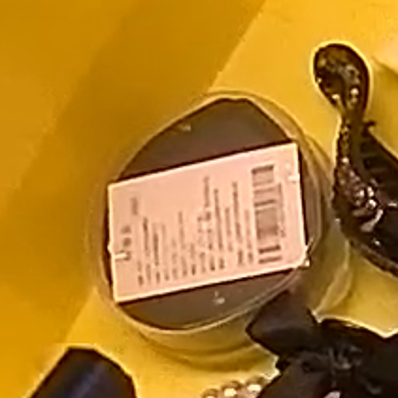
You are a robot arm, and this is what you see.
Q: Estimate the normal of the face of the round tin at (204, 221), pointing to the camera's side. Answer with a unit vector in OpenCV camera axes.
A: (-0.47, -0.31, -0.82)
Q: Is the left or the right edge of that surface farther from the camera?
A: the left edge
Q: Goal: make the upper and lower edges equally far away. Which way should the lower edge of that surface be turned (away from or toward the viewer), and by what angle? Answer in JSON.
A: {"turn": "away", "degrees": 20}
